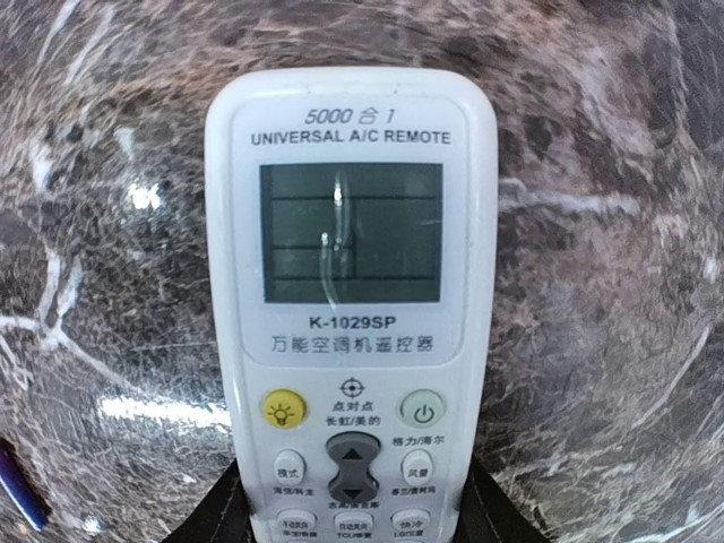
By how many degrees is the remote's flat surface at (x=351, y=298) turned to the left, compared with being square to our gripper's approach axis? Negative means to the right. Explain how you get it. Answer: Normal (right, down, forward): [0.02, 0.21, -0.98]
Fingers: [-0.02, -0.43, 0.90]
Result: 0
